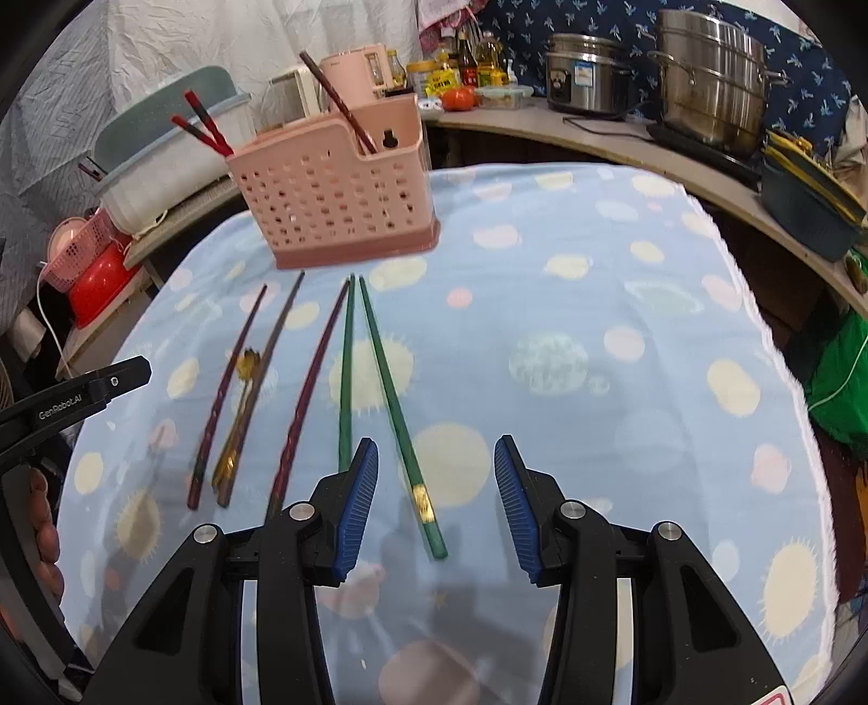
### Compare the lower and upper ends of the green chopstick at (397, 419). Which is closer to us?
The lower end.

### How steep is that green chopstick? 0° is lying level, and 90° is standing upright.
1 degree.

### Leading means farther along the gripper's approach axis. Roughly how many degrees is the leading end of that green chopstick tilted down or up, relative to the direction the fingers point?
Up by 33 degrees.

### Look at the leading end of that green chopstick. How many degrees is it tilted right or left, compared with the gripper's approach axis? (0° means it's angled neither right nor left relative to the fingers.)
Left by 20 degrees.

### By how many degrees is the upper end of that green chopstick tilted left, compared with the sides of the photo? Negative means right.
16

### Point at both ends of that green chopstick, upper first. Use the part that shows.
(360, 277) and (441, 559)

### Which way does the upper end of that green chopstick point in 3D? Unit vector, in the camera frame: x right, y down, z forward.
[-0.29, -0.69, 0.66]

